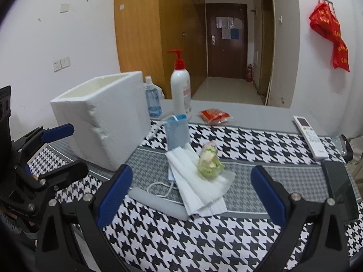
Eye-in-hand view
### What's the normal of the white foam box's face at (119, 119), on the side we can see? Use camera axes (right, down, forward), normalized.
x=0.95, y=0.11, z=-0.28

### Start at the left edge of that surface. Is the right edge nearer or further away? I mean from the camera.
further away

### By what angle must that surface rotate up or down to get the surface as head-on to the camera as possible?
turn it 7° up

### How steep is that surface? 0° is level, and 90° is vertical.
90°

